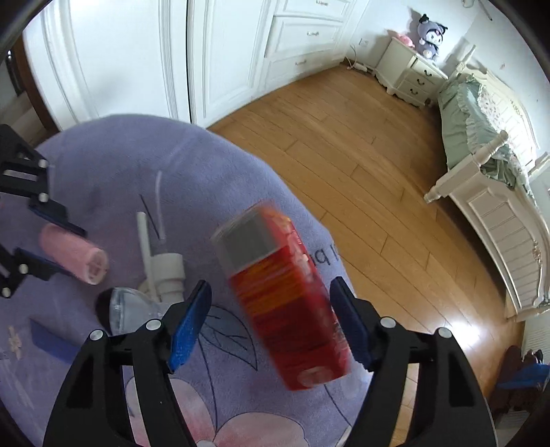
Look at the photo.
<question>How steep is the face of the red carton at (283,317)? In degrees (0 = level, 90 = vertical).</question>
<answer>29°</answer>
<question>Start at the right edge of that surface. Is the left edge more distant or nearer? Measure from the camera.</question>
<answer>more distant</answer>
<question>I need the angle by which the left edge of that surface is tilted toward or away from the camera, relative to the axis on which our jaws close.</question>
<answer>15° away</answer>
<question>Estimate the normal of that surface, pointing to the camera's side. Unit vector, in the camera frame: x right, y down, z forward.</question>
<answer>x=-0.23, y=-0.15, z=-0.96</answer>
